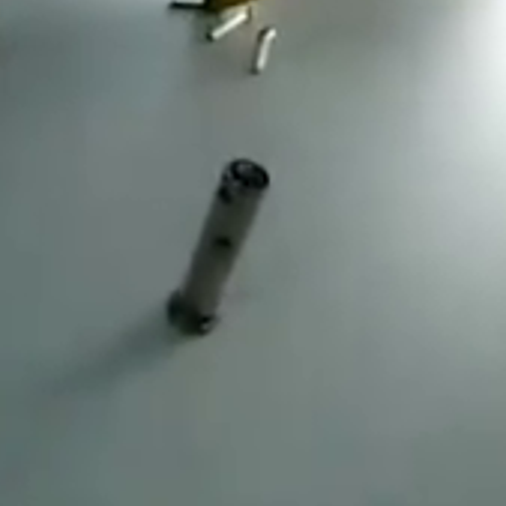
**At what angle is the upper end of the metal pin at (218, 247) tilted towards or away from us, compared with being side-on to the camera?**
towards by 47°

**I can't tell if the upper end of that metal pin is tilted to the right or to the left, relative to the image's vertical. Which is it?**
right

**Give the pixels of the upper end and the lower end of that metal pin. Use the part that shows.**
(251, 161) and (185, 333)

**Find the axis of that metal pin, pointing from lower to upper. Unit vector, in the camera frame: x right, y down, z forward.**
[0.29, -0.64, -0.71]

